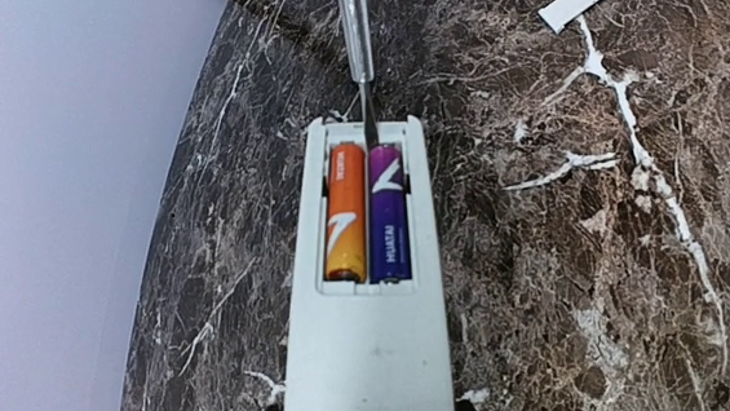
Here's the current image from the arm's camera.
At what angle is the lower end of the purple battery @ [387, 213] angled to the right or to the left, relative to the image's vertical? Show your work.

Ends: lower [391, 281]; upper [383, 145]
Result: right by 3°

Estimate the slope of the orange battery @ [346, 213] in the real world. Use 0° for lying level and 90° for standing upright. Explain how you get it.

Ends: lower [345, 282]; upper [347, 144]
Axis, upper to lower (right, down, forward): x=0.02, y=0.79, z=-0.62
Up: x=-0.64, y=-0.33, z=-0.70
Result: 9°

